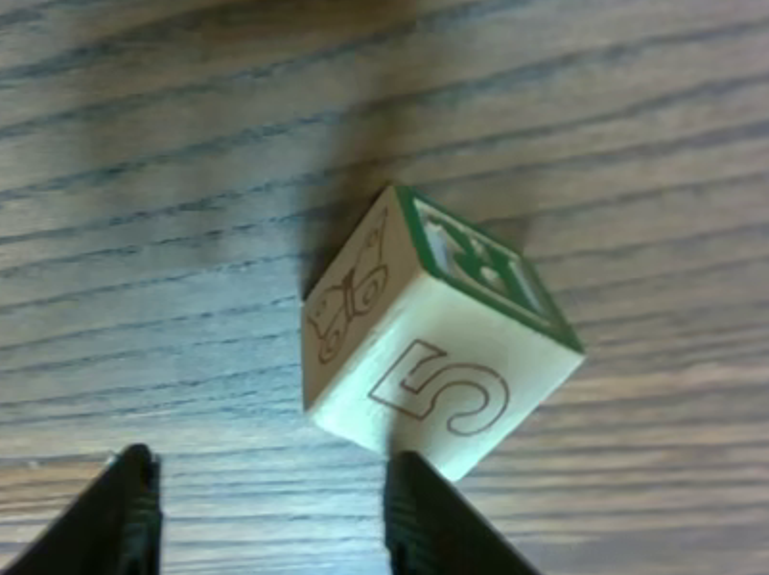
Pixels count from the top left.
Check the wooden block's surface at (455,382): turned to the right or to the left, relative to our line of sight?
To the right
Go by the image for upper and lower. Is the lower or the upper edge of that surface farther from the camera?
The lower edge
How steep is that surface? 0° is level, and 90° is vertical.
1 degree
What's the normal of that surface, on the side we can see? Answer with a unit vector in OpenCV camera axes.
(0.12, 0.53, -0.84)
